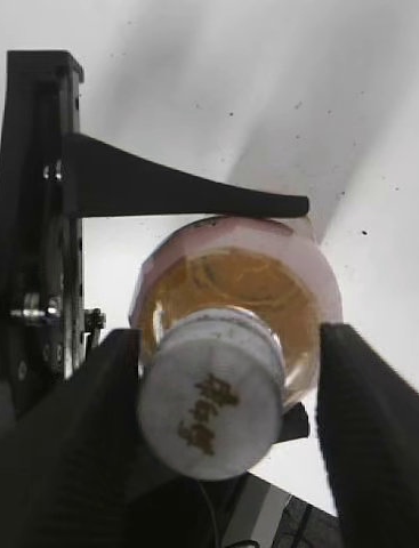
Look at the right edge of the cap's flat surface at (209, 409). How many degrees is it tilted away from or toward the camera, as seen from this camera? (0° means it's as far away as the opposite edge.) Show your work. Normal (right, down, forward): [-0.05, 0.15, -0.99]
Result: toward the camera by 3 deg
